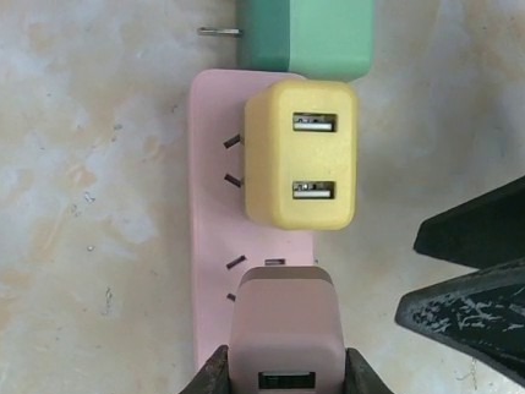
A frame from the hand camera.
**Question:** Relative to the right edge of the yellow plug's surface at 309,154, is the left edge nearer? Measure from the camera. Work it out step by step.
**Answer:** Normal (right, down, forward): [0.21, 0.03, -0.98]
Result: yes

